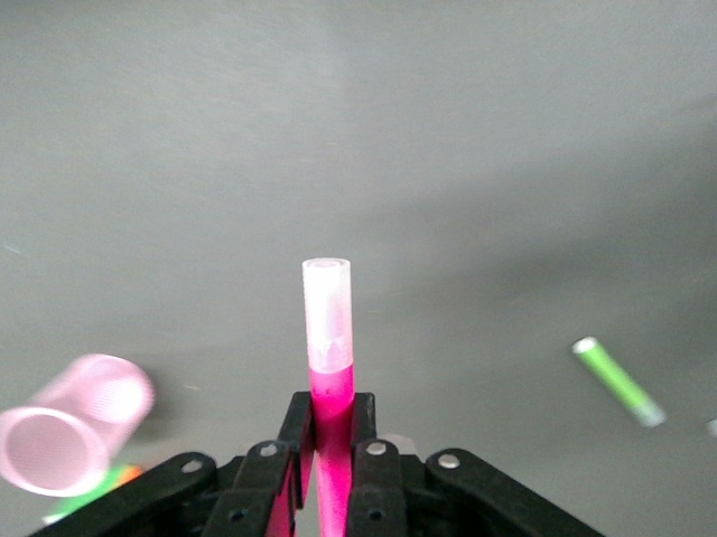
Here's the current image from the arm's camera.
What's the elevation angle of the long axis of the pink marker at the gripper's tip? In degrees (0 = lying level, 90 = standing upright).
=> 9 deg
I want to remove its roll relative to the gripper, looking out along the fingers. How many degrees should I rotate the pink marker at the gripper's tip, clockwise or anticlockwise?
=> 0 deg
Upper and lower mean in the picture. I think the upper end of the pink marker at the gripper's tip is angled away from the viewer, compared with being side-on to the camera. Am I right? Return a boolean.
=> False
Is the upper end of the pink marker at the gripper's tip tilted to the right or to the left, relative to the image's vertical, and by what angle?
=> 2 deg to the left
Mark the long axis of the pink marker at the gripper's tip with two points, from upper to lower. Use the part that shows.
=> 328,258 and 335,536
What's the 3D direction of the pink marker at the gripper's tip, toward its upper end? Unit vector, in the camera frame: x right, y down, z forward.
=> x=-0.01, y=-0.99, z=-0.15
